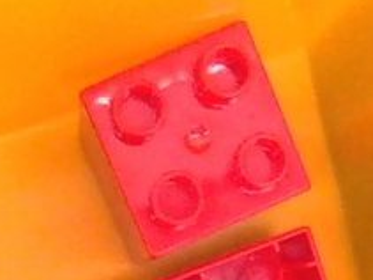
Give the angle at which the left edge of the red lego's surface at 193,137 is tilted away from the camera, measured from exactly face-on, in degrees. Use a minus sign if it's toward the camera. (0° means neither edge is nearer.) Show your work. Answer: Normal (right, down, forward): (0.12, -0.15, -0.98)
Result: -7
